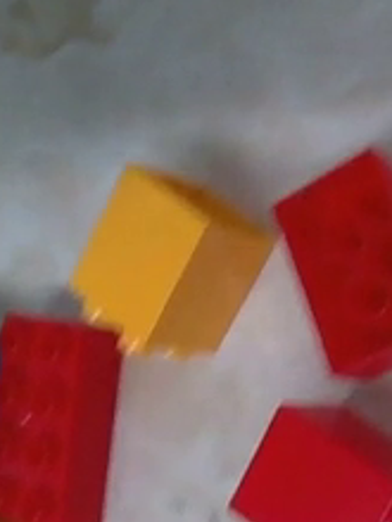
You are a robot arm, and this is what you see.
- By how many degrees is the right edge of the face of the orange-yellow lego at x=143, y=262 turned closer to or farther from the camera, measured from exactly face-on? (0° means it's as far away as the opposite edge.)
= closer by 40°
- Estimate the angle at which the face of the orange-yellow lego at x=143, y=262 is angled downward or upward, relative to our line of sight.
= up by 9°
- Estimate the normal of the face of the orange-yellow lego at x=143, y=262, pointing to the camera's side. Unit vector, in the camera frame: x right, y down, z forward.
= [-0.60, -0.12, -0.79]
